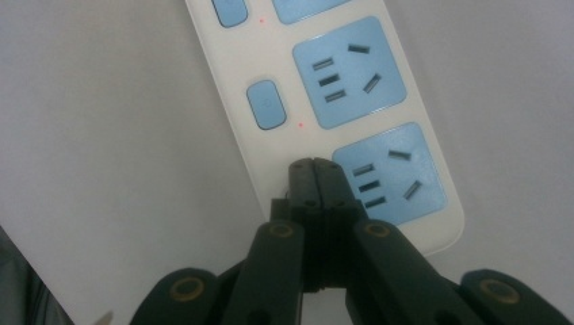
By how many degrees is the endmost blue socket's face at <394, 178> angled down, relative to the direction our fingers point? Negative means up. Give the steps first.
Normal (right, down, forward): x=-0.05, y=0.01, z=-1.00
Fingers: x=-0.01, y=-0.31, z=0.95
Result: -18
